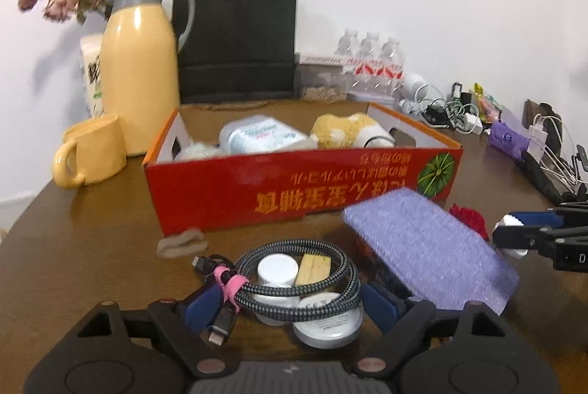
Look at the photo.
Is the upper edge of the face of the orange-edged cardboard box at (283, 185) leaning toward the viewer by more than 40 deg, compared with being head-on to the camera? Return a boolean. False
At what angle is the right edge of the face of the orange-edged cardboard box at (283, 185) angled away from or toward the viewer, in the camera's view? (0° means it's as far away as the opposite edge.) 17 deg away
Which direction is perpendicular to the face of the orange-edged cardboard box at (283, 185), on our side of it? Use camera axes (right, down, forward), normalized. x=0.28, y=0.54, z=-0.80
